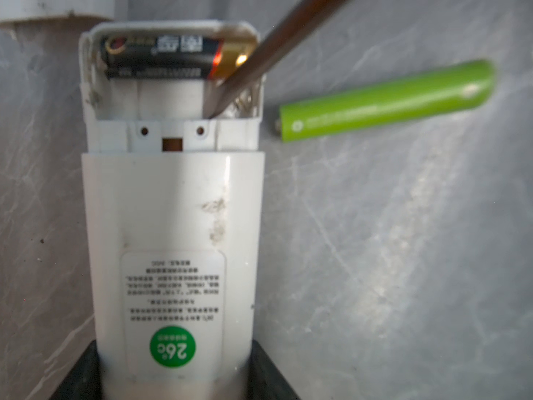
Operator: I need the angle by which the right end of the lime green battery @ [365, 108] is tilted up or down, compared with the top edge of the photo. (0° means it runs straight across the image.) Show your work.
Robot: Ends: right [495, 80]; left [279, 126]
Result: 12° up.
